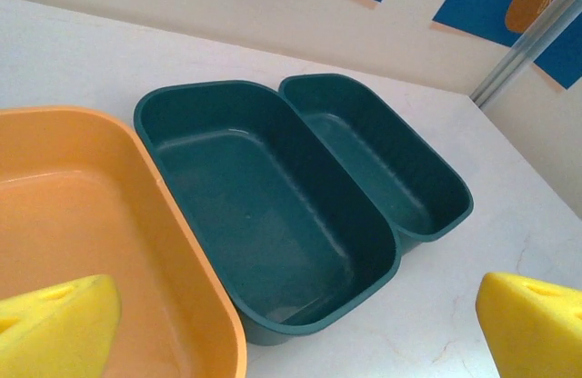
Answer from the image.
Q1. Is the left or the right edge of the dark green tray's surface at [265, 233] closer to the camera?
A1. Left

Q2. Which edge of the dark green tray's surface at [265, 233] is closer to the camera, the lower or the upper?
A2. Lower

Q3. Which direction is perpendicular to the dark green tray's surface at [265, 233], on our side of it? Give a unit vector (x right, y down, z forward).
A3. (0.36, -0.60, -0.71)

